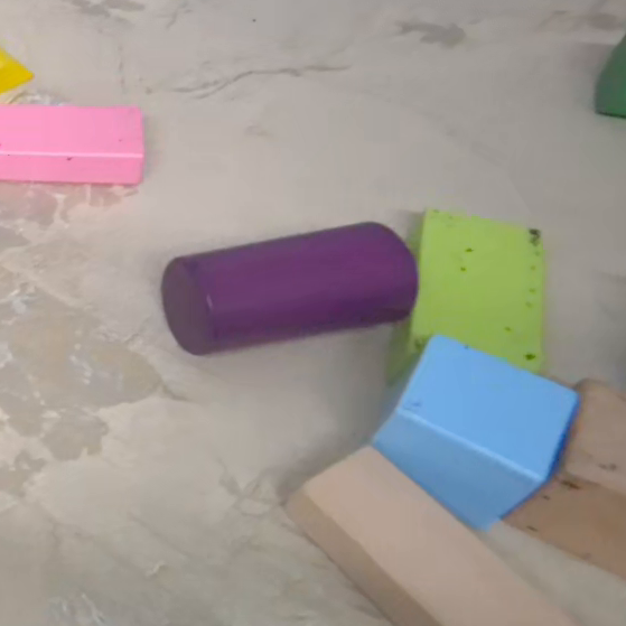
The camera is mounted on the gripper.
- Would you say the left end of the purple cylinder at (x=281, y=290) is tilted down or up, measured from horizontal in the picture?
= down
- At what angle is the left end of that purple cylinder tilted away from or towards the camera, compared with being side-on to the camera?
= 29 degrees towards
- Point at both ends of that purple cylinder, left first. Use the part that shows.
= (x=165, y=313) and (x=417, y=264)
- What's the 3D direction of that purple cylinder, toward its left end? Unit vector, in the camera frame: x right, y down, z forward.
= (-0.84, 0.20, -0.50)
